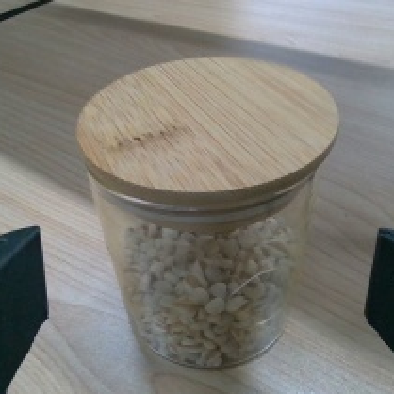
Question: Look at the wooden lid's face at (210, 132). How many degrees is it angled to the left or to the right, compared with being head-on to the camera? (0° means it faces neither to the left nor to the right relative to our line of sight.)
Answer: Left by 1°

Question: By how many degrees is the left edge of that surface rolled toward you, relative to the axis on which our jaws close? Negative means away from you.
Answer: -5

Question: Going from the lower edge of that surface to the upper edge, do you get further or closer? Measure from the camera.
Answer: Further

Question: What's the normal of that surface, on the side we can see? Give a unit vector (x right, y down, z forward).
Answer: [-0.03, -0.75, -0.66]

